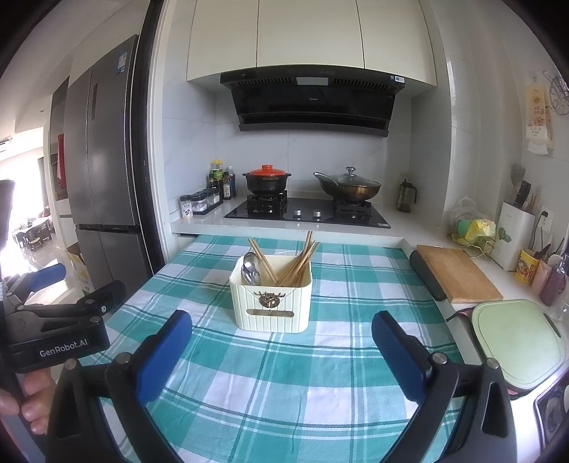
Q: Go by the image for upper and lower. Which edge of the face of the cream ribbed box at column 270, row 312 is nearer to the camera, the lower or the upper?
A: Upper.
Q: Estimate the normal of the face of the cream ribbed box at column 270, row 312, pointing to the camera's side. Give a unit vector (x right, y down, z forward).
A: x=-0.05, y=0.37, z=-0.93
